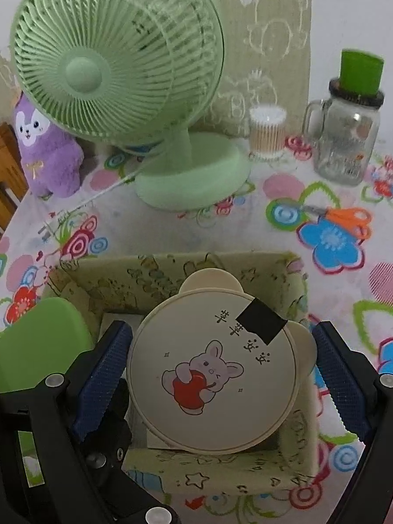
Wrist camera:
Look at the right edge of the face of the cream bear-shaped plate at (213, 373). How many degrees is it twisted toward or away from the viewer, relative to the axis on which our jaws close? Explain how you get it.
Normal (right, down, forward): (-0.14, -0.38, -0.92)
Line between the fingertips: (1.00, 0.00, -0.09)
Result: 3° toward

